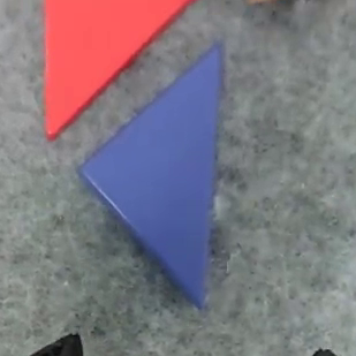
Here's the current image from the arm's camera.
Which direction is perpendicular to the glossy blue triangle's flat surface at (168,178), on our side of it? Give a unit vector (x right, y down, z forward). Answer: [0.21, -0.09, -0.97]
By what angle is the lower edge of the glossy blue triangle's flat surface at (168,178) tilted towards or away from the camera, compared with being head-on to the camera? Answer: 5° towards the camera
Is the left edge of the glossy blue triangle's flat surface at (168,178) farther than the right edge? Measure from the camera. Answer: no
